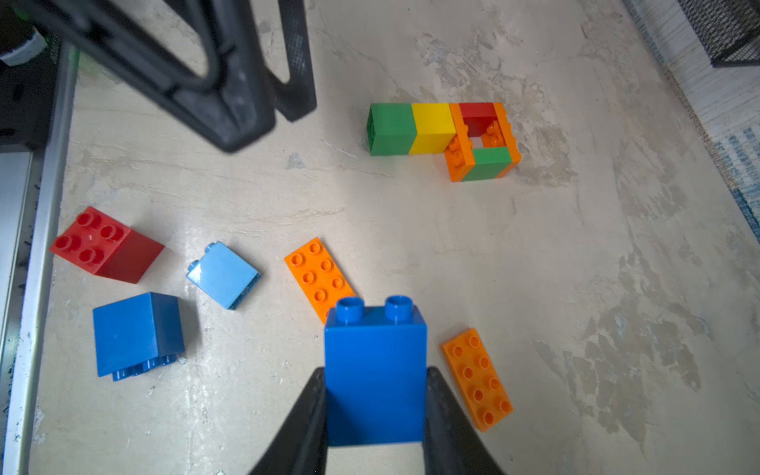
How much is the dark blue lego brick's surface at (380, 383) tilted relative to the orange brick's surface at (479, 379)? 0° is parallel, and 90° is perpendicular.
22°
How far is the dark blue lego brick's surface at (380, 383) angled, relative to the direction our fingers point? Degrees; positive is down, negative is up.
-24
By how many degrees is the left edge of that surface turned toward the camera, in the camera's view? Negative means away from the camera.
6
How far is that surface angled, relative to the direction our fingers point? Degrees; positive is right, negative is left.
6
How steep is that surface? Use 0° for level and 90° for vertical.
20°
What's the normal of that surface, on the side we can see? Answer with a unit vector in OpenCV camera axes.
(0.10, 0.05, -0.99)
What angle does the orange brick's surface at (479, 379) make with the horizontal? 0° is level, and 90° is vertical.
2°
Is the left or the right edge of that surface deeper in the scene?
right
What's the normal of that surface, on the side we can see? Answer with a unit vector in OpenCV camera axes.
(0.17, -0.32, -0.93)
